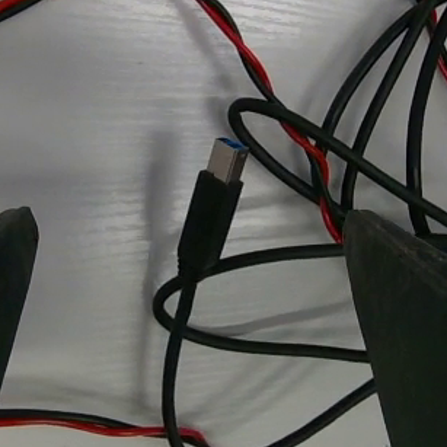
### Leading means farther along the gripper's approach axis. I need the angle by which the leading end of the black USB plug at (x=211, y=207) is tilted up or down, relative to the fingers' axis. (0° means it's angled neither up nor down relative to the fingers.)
59 deg up

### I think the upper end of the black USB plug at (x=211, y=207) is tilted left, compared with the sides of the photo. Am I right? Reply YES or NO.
NO

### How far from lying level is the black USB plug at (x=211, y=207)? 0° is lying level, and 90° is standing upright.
13 deg

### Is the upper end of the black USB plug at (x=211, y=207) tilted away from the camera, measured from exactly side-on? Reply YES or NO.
NO

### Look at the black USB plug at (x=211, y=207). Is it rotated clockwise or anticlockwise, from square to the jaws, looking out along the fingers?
clockwise

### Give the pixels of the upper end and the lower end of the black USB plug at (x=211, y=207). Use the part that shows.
(x=233, y=140) and (x=189, y=275)

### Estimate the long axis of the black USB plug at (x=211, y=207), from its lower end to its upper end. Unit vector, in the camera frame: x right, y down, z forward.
[0.29, -0.86, -0.43]

